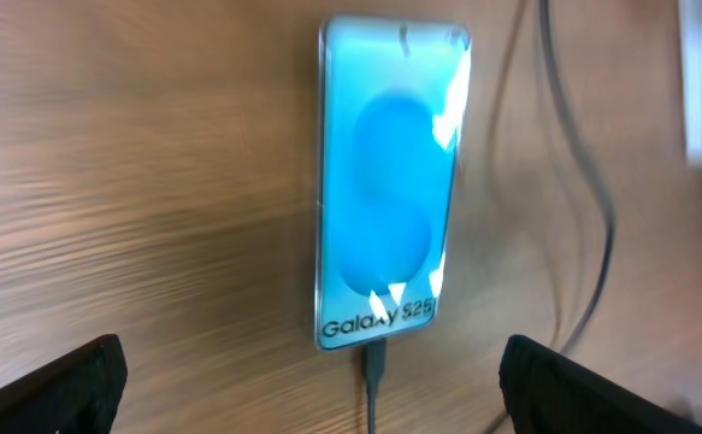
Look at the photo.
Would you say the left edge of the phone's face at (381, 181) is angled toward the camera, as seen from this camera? Yes.
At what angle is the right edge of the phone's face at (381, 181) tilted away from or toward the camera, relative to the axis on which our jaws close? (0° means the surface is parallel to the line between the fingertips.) 23 degrees away.
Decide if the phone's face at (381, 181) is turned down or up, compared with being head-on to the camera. Down.
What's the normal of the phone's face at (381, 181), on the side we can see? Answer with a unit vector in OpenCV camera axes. x=0.45, y=0.30, z=-0.84
